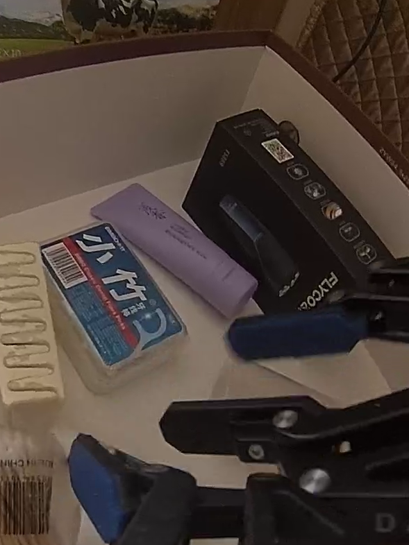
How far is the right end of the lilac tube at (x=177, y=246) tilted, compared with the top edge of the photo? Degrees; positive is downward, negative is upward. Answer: 40
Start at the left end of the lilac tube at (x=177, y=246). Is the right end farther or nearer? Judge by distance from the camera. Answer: nearer
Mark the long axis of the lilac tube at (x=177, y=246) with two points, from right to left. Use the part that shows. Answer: (x=246, y=306) and (x=105, y=188)
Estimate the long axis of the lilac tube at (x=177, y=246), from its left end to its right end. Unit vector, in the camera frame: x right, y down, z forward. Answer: x=0.72, y=0.61, z=-0.33
